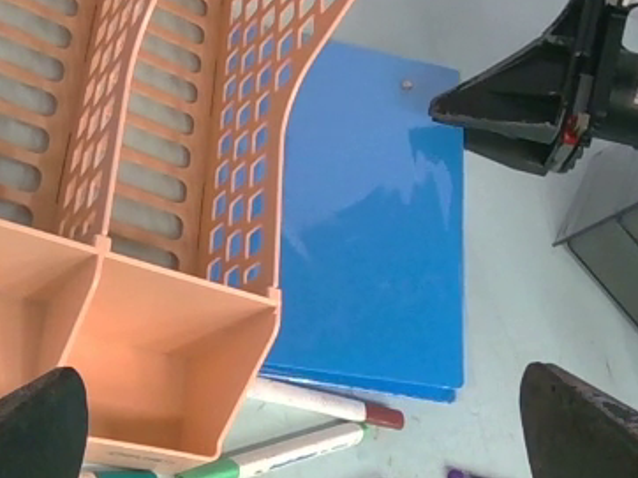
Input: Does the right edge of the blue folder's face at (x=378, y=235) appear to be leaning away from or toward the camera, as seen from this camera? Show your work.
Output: Normal (right, down, forward): [0.38, -0.38, -0.84]
Result: Away.
